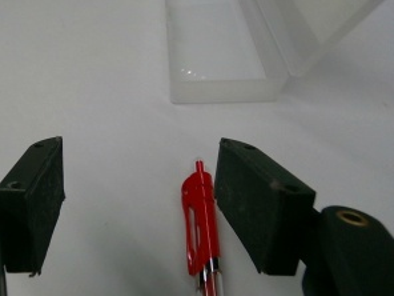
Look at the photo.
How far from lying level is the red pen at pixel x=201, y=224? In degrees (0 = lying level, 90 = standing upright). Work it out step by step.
Ends: lower x=206, y=295; upper x=196, y=160
Axis, upper to lower (right, down, forward): (0.06, 0.84, -0.54)
Up: (0.09, -0.59, -0.80)
Result: 3 deg

